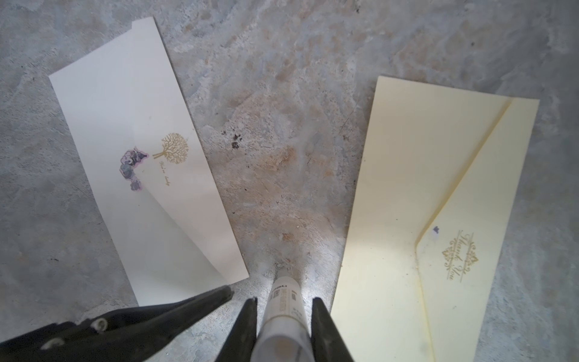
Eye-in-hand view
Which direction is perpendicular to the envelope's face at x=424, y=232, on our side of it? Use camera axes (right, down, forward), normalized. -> (-0.07, 0.00, -1.00)
